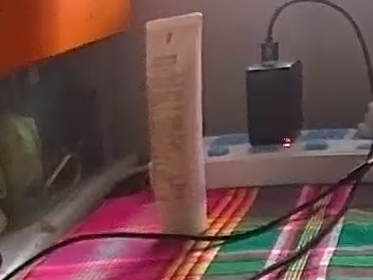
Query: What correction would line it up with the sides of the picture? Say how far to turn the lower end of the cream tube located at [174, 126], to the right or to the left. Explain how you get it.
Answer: Ends: lower [181, 236]; upper [176, 15]
Result: turn it left by 1°
